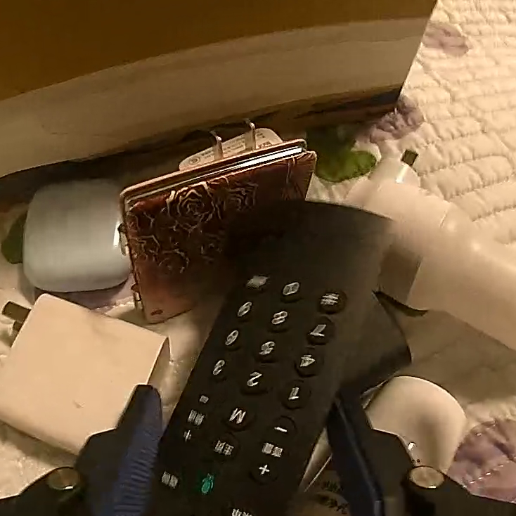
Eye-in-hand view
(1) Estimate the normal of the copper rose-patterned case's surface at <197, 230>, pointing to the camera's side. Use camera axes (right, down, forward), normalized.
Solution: (0.47, 0.66, -0.58)
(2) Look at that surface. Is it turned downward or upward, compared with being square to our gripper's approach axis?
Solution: Down
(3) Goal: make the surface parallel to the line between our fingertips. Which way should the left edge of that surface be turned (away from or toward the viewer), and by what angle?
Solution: Turn it away from the viewer by 27 degrees
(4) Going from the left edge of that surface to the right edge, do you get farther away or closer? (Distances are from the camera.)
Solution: Farther away
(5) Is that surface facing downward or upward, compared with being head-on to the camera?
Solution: Down
